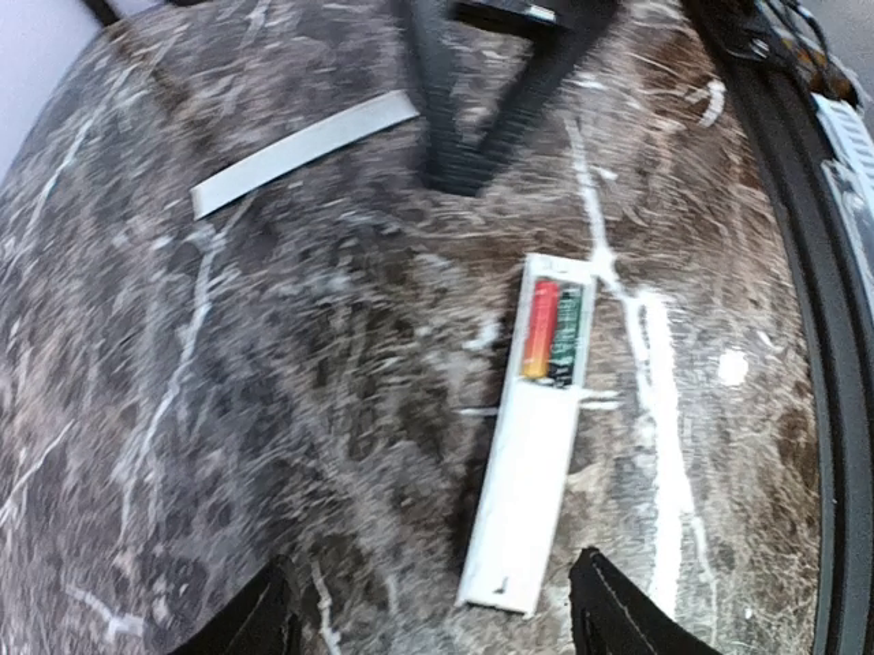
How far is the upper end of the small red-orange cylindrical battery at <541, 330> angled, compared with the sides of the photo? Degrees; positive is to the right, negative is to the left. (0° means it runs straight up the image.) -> 8
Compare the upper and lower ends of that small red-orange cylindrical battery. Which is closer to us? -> lower
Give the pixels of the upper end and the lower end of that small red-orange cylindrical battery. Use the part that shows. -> <547, 281> and <534, 379>
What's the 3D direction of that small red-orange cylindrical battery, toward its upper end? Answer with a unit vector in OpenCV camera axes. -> (0.20, -0.92, 0.33)
